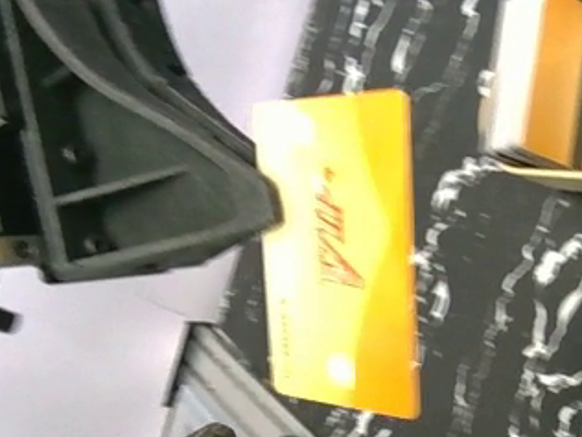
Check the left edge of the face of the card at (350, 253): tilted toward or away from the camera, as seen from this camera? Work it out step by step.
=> Normal (right, down, forward): [-0.69, 0.06, -0.72]
Result: Away.
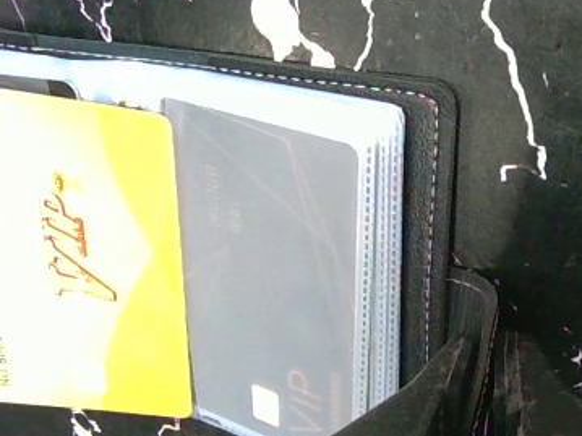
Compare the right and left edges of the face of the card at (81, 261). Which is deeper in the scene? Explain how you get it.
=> Normal (right, down, forward): [-0.40, 0.34, -0.85]
Result: Left.
